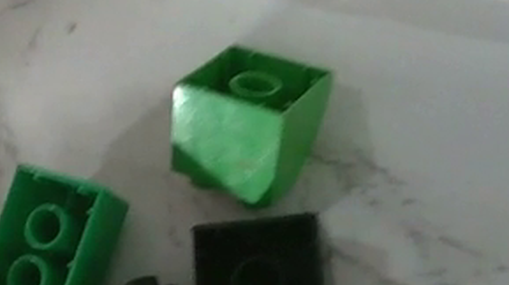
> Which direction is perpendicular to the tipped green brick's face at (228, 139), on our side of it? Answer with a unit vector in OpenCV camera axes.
(-0.45, 0.43, -0.79)
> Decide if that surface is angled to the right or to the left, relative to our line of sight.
left
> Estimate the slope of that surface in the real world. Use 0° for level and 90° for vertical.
46 degrees
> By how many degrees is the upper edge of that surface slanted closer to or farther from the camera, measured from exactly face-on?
29 degrees closer
